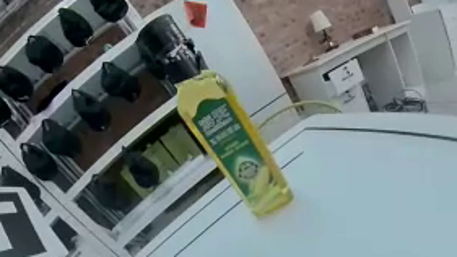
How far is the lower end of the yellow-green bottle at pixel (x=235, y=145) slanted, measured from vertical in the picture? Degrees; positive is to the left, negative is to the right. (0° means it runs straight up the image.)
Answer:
-34
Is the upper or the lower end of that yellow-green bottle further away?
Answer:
lower
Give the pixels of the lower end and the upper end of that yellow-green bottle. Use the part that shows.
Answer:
(x=277, y=209) and (x=188, y=78)
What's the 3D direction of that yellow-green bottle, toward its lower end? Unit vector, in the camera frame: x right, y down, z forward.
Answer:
x=0.56, y=0.82, z=0.12
